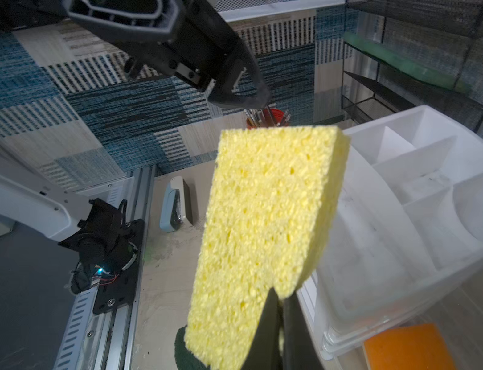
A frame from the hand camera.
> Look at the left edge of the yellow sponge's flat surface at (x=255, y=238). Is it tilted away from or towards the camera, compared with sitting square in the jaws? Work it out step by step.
Normal (right, down, forward): (-0.71, -0.13, -0.69)
Line between the fingertips: (0.98, 0.01, -0.20)
Result: away
